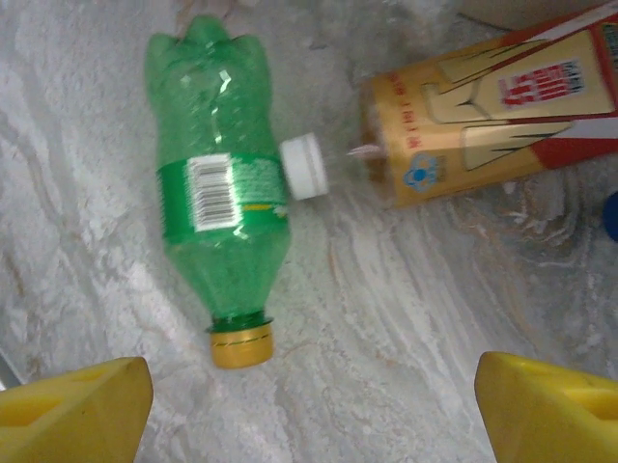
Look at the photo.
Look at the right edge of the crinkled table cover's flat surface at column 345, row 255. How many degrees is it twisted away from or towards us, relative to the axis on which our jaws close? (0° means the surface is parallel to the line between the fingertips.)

1° towards

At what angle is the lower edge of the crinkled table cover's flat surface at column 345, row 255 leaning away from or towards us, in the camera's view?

1° towards

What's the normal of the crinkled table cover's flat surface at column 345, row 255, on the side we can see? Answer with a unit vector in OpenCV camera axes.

[-0.03, -0.07, -1.00]

